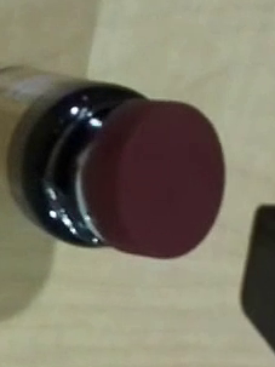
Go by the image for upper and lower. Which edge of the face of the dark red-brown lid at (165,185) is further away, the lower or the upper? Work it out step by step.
Normal (right, down, forward): x=0.59, y=0.12, z=-0.80
Result: the lower edge

